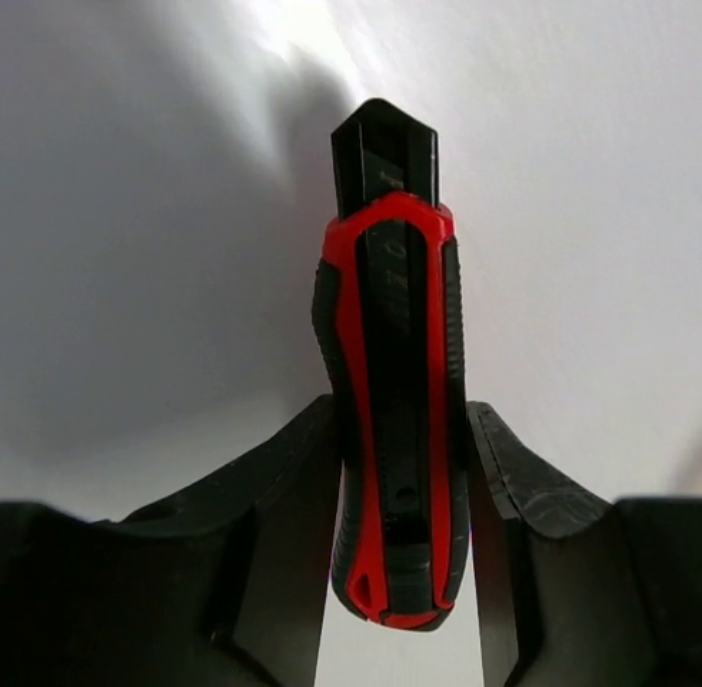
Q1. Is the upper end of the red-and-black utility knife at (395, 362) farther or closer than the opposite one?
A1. Closer

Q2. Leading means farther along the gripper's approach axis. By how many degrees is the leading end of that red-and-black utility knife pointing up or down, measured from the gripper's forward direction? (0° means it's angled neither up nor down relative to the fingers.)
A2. 62 degrees up

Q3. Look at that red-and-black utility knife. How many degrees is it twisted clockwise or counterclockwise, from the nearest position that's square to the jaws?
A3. 1 degree counterclockwise

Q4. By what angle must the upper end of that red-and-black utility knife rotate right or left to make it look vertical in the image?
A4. Turn it 3 degrees right

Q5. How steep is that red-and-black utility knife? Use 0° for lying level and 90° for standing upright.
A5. 10 degrees

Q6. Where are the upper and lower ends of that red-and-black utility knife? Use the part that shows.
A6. (383, 99) and (408, 630)

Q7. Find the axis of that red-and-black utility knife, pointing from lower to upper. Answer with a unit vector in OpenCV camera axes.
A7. (-0.07, -0.93, -0.37)

